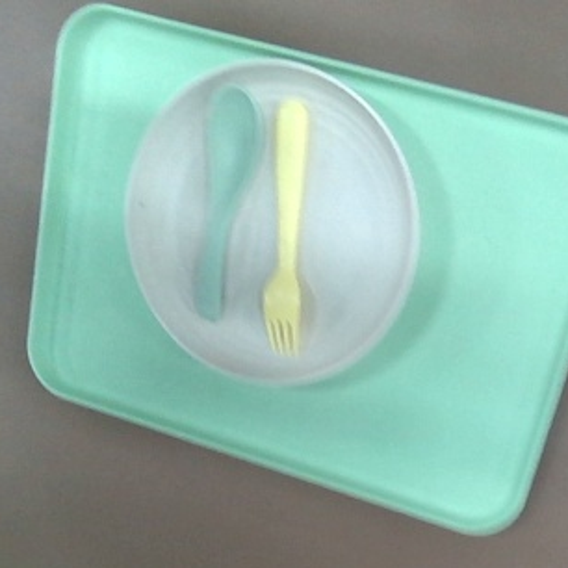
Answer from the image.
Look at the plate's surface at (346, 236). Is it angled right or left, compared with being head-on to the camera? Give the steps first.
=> Normal (right, down, forward): [-0.36, 0.04, -0.93]
Result: Left
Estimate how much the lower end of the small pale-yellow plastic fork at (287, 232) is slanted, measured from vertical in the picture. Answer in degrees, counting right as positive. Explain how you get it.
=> Ends: lower (280, 354); upper (294, 99)
Result: -3
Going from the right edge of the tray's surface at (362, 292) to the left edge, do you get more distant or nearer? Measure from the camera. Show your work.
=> Normal (right, down, forward): [-0.39, 0.04, -0.92]
Result: More distant
